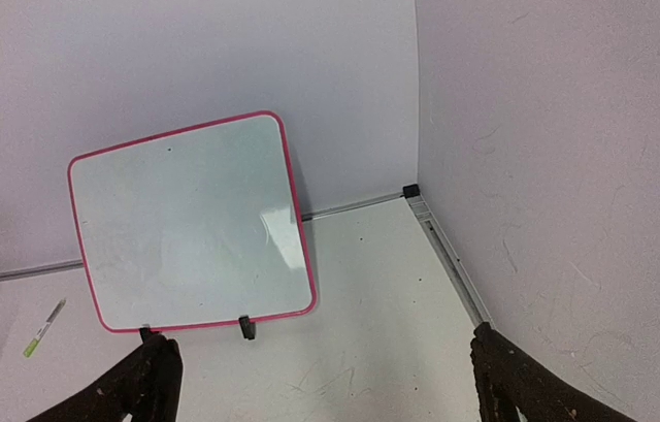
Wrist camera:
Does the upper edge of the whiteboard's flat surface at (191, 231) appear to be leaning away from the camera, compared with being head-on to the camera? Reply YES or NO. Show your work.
Normal (right, down, forward): x=0.04, y=0.10, z=-0.99
Result: NO
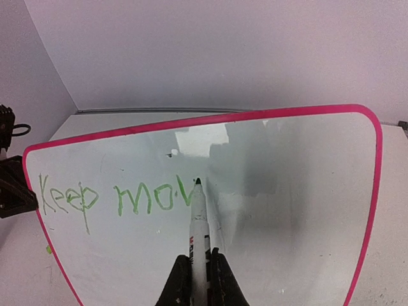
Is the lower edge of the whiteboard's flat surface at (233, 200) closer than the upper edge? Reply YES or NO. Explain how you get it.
Normal (right, down, forward): x=-0.12, y=0.20, z=-0.97
Result: NO
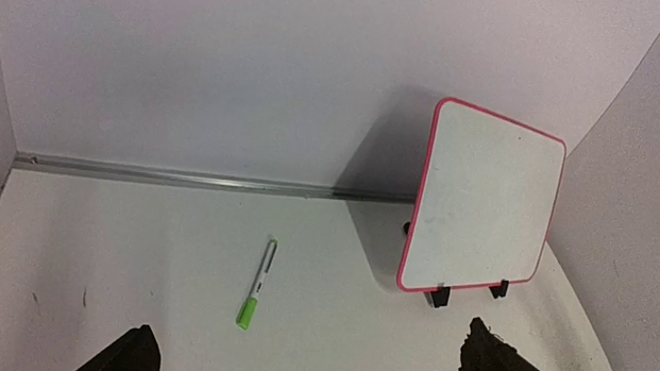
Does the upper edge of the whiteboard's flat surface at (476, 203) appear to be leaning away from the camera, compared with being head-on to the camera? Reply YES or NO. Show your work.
Normal (right, down, forward): x=0.37, y=0.21, z=-0.90
Result: NO
